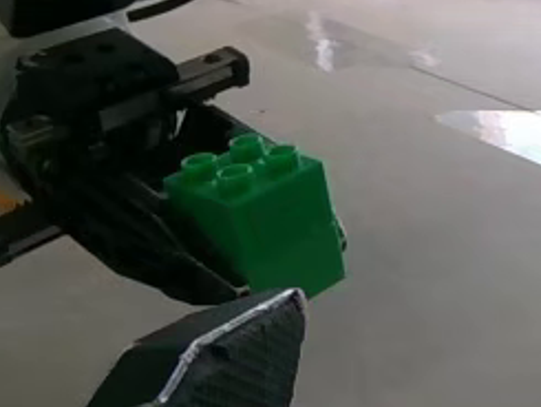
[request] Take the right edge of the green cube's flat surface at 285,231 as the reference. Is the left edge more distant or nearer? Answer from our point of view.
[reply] nearer
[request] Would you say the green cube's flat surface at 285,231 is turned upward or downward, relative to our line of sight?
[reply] downward
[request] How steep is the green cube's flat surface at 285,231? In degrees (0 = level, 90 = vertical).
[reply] 87 deg
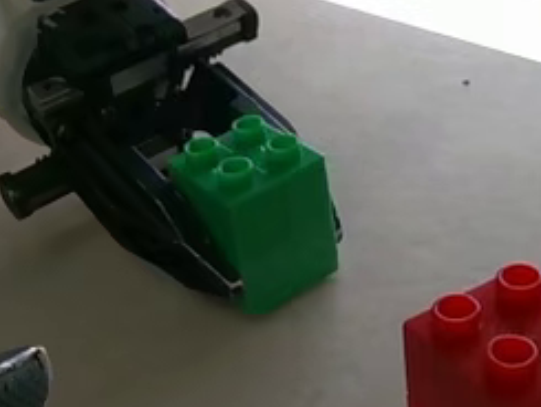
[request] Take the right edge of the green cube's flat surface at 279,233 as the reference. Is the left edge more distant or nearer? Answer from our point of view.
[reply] nearer
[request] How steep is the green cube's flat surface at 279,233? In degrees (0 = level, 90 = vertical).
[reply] 86 deg
